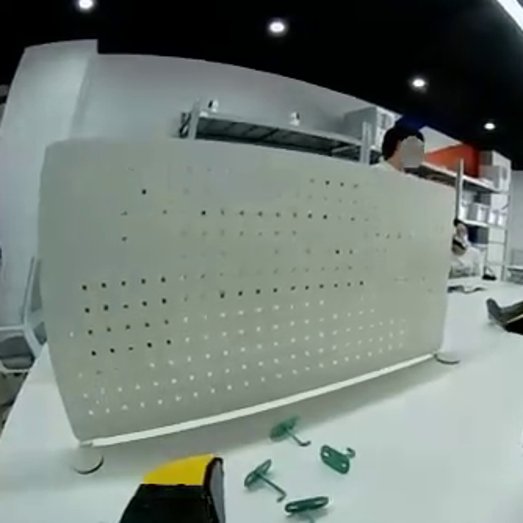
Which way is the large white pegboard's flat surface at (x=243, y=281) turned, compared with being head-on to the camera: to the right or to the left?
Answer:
to the right
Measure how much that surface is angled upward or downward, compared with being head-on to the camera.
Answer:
9 degrees downward
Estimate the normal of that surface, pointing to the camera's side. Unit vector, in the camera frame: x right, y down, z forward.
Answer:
x=0.38, y=0.10, z=-0.92
